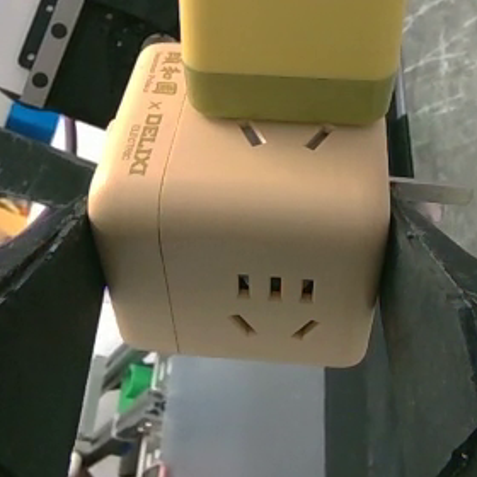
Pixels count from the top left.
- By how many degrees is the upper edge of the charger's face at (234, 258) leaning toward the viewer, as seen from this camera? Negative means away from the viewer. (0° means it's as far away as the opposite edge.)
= 52
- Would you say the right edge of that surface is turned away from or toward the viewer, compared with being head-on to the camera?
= Toward.
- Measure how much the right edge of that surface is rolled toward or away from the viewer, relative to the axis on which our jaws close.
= 5 deg toward.
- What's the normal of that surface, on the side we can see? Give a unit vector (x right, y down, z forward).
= (-0.12, 0.76, -0.64)
